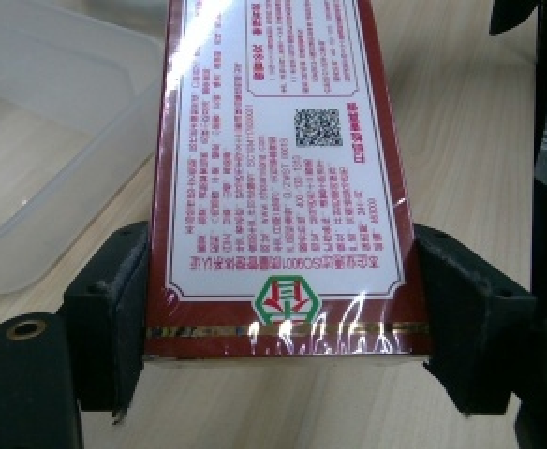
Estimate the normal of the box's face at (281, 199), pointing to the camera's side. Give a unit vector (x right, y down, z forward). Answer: (0.09, -0.35, -0.93)
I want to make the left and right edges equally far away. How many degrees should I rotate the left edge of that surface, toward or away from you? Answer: Turn it 7 deg away from me.
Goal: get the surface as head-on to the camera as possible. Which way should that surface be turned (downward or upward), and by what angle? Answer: Turn it 24 deg downward.
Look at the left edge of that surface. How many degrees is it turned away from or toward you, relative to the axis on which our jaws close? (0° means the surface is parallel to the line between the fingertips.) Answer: 1 deg toward me.
